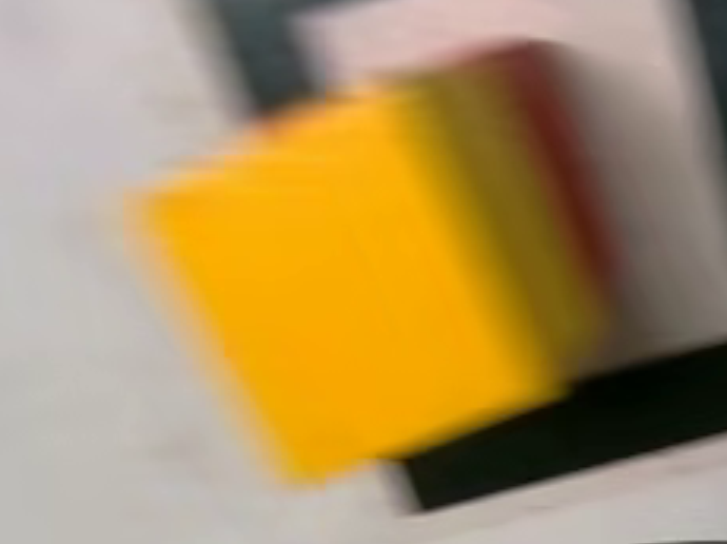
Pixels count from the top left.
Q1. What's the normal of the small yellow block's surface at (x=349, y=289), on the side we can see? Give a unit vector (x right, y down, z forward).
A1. (-0.28, 0.18, -0.94)

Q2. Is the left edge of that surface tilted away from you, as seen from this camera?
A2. yes

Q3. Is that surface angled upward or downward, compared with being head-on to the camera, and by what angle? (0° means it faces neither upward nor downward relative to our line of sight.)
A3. downward by 12 degrees

